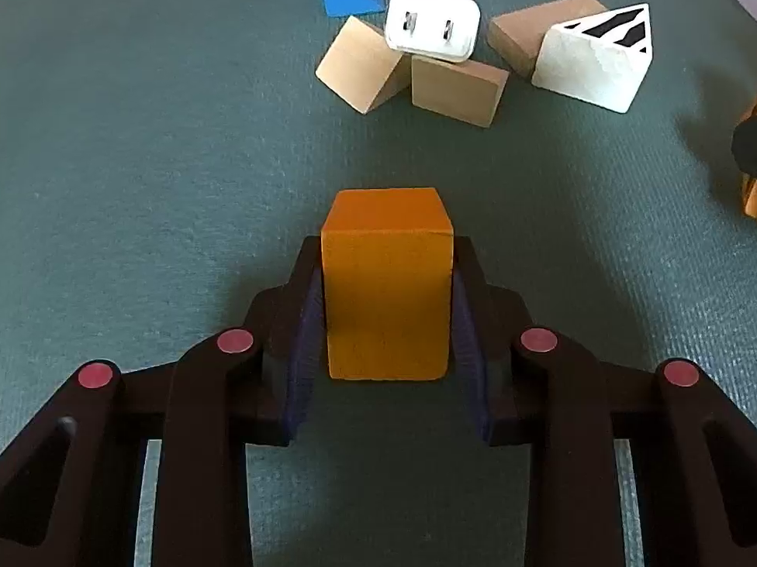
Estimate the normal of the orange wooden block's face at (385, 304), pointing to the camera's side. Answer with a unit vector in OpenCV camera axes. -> [-0.10, 0.40, -0.91]
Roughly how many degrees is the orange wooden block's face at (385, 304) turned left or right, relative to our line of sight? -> left by 5°
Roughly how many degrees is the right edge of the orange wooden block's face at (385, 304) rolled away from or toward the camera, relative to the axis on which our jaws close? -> toward the camera by 5°
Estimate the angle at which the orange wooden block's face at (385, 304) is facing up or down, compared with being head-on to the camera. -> down by 26°
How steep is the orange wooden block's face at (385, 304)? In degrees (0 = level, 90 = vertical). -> 46°
